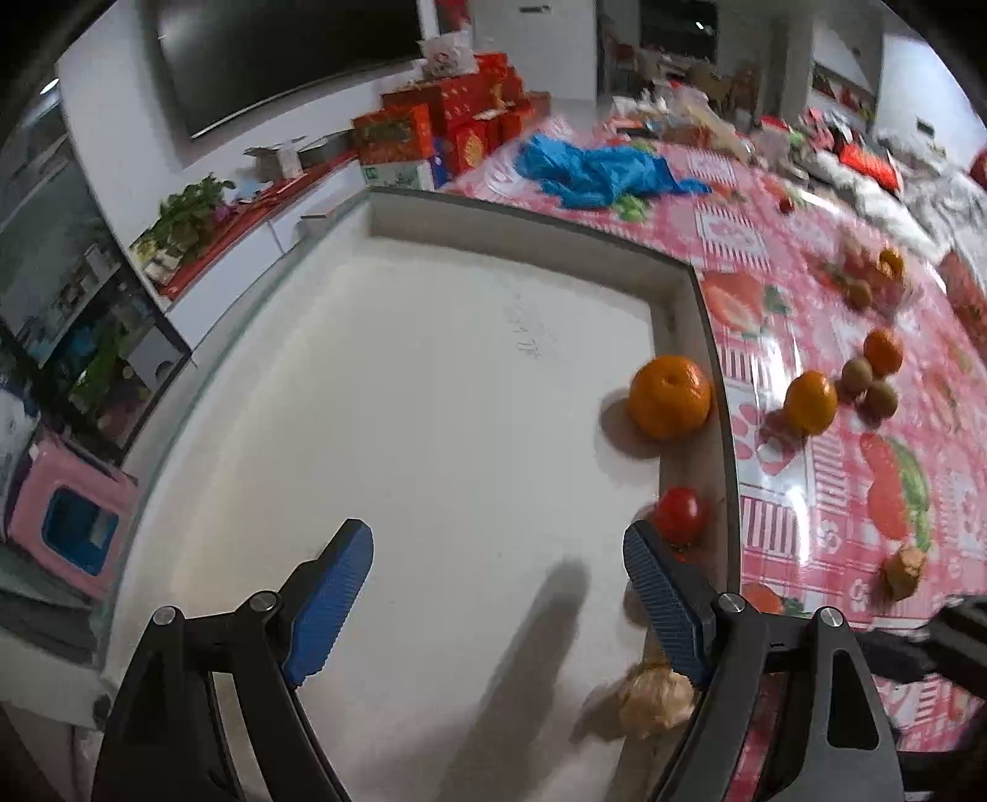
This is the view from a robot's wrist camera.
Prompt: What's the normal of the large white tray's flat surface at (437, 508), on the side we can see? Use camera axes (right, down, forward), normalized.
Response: (0.10, -0.54, -0.84)

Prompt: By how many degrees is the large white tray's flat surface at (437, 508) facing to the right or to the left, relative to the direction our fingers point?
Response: To the right by 7 deg.

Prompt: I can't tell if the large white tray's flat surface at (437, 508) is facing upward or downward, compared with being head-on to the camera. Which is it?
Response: Upward.

